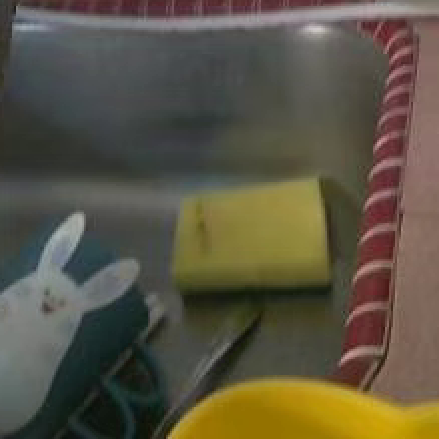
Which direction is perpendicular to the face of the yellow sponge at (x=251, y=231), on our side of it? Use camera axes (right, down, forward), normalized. x=-0.25, y=-0.60, z=-0.76
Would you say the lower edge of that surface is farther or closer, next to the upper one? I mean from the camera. closer
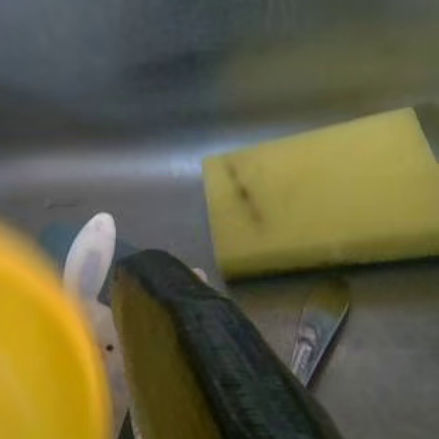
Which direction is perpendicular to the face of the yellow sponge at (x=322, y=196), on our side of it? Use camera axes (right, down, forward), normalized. x=-0.16, y=-0.49, z=-0.86
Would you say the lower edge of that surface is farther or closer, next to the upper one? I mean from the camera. closer
